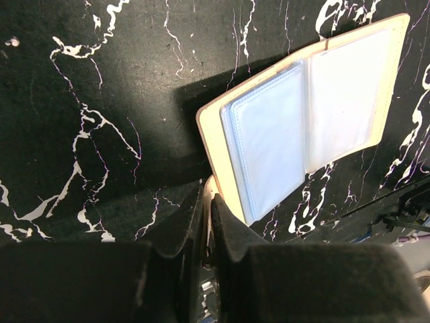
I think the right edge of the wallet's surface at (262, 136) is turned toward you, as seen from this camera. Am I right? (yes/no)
No.
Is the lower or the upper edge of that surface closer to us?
The upper edge.
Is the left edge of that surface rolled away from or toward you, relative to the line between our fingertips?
Toward me.
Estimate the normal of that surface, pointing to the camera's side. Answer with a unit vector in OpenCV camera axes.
(0.60, 0.35, -0.72)
